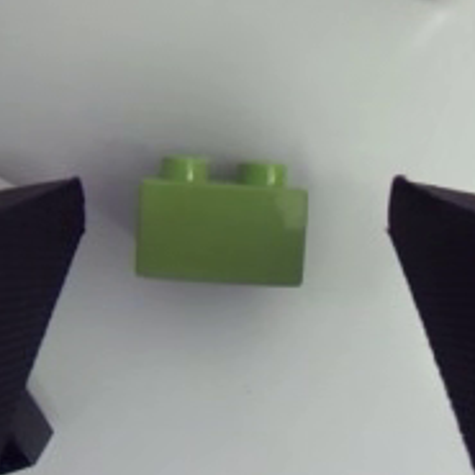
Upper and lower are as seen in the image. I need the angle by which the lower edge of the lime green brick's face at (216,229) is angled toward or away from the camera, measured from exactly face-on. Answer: 8 degrees away
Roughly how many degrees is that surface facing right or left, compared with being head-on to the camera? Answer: 0 degrees
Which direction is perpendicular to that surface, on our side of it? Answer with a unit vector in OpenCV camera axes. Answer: x=0.04, y=0.16, z=-0.99
